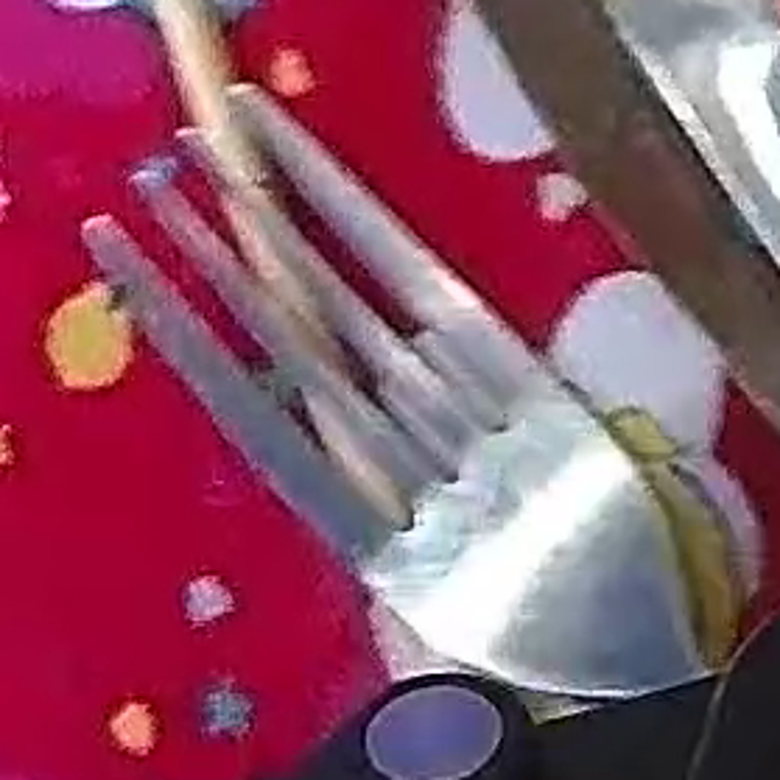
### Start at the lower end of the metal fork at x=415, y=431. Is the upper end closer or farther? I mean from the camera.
farther

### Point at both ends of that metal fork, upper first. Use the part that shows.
x=184, y=130 and x=672, y=710

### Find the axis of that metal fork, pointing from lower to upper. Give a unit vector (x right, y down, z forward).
[-0.61, -0.73, 0.30]

